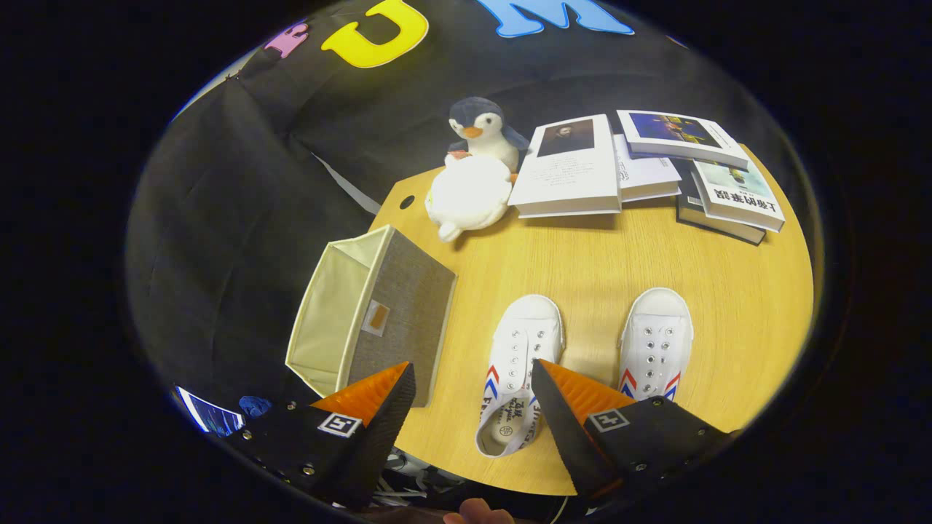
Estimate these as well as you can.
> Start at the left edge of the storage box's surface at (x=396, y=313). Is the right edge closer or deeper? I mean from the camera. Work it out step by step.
Normal (right, down, forward): [0.87, -0.08, -0.49]
Result: deeper
